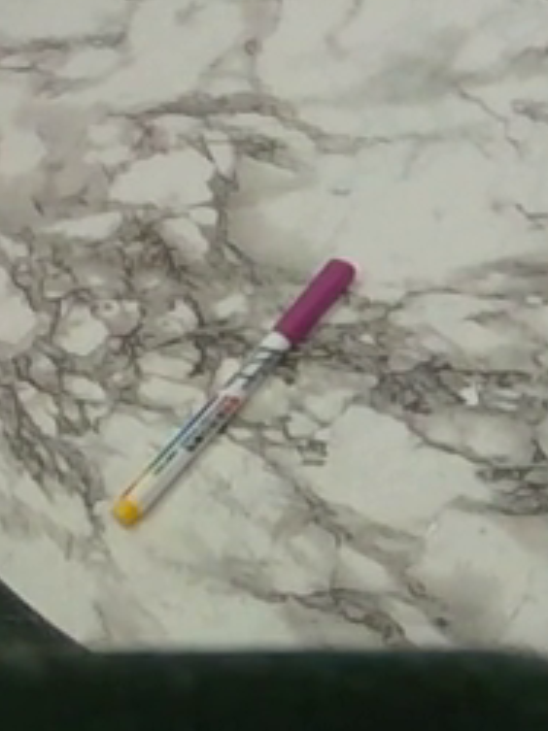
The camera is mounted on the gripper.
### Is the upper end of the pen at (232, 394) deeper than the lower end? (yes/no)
Yes.

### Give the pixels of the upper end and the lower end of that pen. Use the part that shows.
(349, 264) and (118, 520)

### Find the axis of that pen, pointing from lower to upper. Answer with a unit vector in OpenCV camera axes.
x=0.62, y=-0.72, z=0.32

